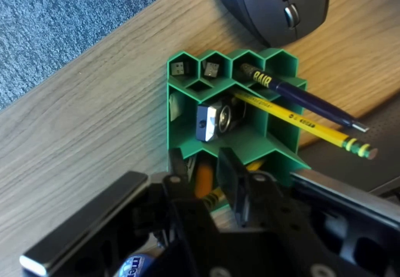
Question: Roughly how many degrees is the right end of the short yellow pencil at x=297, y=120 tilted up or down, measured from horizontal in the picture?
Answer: Down by 25 degrees

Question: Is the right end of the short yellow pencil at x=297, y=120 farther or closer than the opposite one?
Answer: Closer

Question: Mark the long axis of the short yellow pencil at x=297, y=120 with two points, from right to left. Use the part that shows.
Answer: x=375, y=155 and x=232, y=90

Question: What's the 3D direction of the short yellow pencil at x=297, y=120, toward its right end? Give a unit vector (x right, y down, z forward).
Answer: [0.50, 0.42, -0.76]

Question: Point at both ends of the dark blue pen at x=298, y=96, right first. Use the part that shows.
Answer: x=367, y=130 and x=240, y=66

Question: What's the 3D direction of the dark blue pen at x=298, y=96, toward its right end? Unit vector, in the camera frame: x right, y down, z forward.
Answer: [0.48, 0.51, -0.71]

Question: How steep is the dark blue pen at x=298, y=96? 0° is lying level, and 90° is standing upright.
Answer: 60 degrees

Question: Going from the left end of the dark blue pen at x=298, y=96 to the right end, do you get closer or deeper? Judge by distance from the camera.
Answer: Closer

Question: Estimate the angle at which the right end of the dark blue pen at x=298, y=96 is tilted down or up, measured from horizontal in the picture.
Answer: Down by 27 degrees

